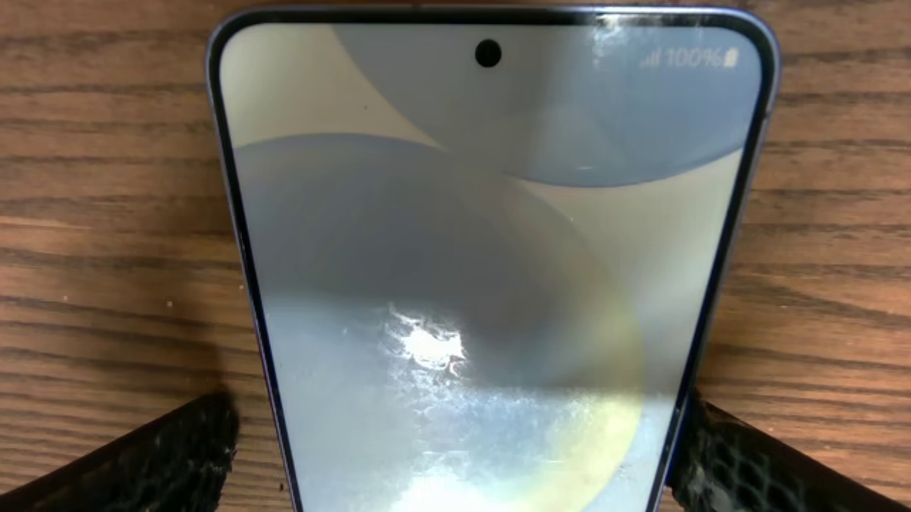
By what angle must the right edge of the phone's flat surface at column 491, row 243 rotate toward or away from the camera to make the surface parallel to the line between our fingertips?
Turn it 1° away from the camera.

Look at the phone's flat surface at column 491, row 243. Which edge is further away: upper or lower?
The lower edge.

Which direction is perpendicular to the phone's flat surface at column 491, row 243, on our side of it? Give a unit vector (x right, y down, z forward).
(-0.02, 0.43, -0.90)

